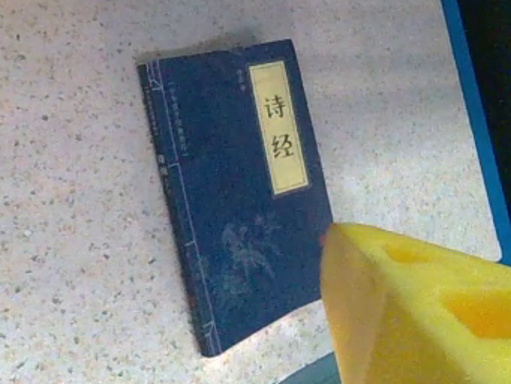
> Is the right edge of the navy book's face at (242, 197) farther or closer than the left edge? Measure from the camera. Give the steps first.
Normal (right, down, forward): [0.66, -0.01, -0.75]
Result: farther
